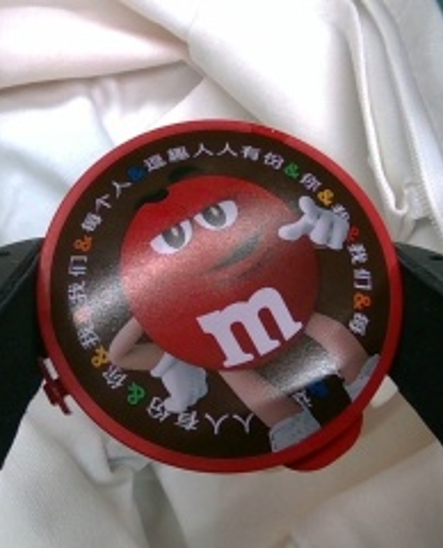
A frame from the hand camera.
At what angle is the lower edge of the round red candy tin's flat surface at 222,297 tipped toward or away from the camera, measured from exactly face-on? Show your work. Normal (right, down, forward): (0.08, -0.27, -0.96)
Result: 13 degrees toward
